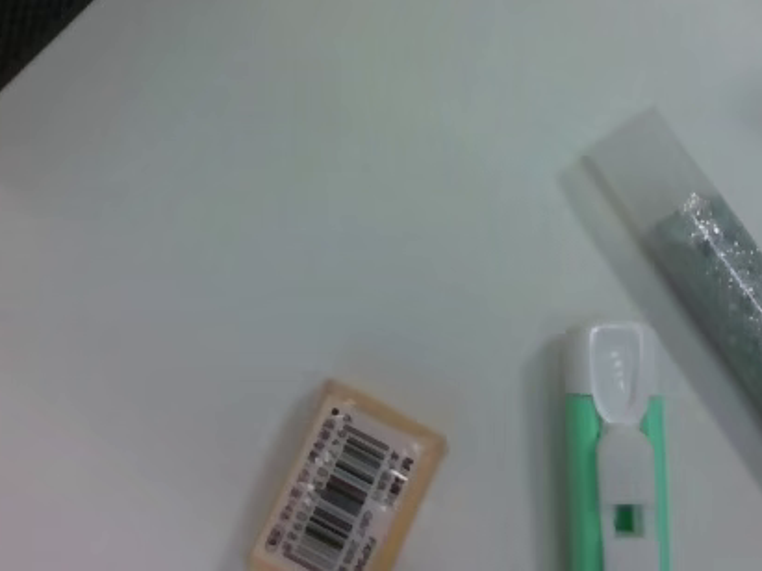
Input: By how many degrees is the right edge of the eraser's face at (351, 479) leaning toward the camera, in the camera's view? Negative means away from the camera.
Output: -2
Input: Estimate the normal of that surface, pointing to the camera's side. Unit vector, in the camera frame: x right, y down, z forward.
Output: (0.07, -0.07, -0.99)
